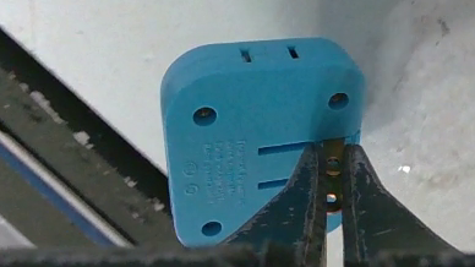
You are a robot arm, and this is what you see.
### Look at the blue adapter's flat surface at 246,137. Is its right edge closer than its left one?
No.

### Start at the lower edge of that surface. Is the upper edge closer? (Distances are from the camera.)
Yes.

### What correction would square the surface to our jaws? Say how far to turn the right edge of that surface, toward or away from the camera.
Turn it 18 degrees toward the camera.

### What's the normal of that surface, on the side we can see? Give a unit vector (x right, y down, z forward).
(0.15, 0.53, -0.83)

